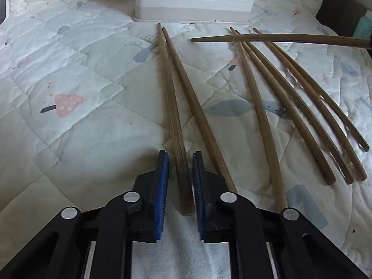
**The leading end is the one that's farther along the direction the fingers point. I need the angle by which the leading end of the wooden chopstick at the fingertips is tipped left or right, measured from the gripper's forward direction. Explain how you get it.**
Ends: upper [161, 29]; lower [190, 215]
Axis, lower to upper (right, down, forward): (-0.15, -0.81, 0.56)
Fingers: (-0.03, -0.42, 0.91)
Result: left by 9°

